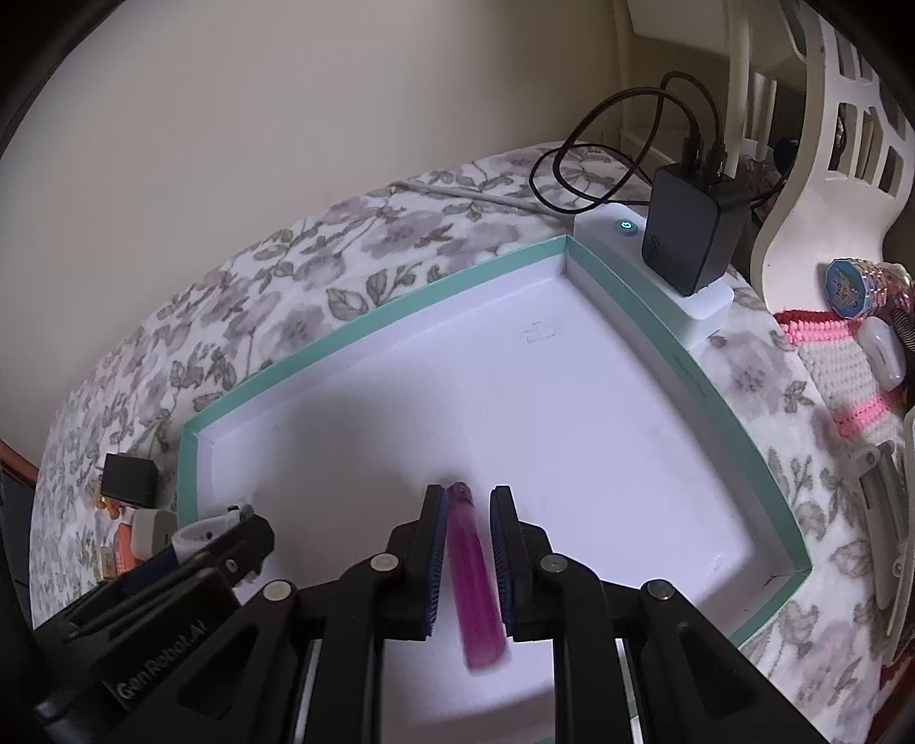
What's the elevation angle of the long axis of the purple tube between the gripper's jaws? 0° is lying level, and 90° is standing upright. 7 degrees
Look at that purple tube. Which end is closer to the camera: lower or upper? Lower
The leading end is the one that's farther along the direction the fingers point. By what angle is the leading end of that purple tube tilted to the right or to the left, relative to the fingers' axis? 12 degrees left
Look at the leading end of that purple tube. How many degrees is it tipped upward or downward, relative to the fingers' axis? 37 degrees up
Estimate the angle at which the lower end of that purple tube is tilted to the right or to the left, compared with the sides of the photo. 11 degrees right
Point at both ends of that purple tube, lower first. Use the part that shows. column 488, row 670 and column 454, row 482
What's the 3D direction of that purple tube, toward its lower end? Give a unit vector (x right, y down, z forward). x=0.15, y=0.72, z=-0.67
